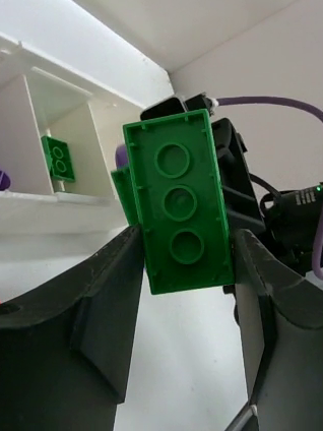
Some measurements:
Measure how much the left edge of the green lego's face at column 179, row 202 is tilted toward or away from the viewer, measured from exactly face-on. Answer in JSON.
{"direction": "away", "degrees": 8}
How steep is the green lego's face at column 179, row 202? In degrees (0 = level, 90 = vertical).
73°
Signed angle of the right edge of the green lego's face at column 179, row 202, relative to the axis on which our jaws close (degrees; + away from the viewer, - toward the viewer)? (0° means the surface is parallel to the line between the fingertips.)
-3
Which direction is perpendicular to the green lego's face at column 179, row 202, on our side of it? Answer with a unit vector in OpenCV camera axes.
x=-0.17, y=0.02, z=-0.98
